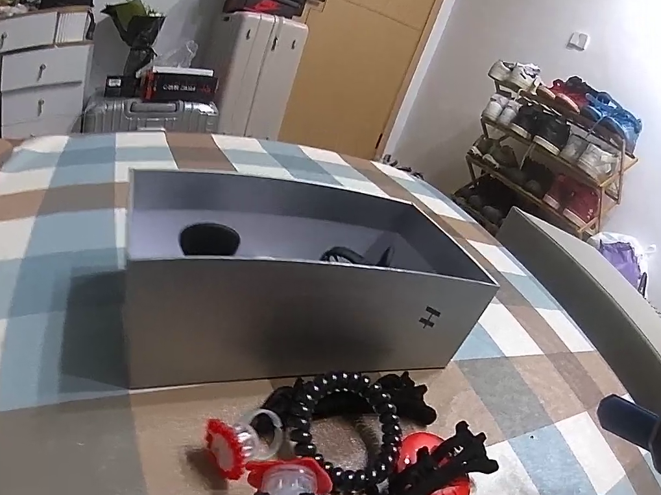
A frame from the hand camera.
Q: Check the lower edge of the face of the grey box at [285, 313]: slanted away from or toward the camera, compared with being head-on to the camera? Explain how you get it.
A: Normal (right, down, forward): (0.38, 0.51, -0.77)
Result: Away from the camera
